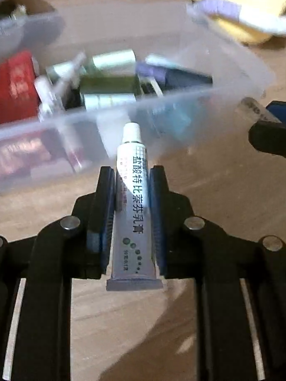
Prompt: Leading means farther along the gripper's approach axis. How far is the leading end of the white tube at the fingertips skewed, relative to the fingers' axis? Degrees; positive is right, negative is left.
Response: -1

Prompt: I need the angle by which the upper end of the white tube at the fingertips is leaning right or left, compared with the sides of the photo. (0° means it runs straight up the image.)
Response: left by 1°

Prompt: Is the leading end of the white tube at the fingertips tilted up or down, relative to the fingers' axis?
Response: up

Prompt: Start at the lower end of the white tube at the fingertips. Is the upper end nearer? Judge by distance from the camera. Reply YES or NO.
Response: NO

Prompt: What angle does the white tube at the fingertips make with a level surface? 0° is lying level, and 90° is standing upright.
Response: 2°

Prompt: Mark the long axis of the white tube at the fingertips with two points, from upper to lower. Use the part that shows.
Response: (x=131, y=122) and (x=134, y=290)

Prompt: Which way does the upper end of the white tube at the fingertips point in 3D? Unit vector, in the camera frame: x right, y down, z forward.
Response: [-0.04, -0.87, 0.49]

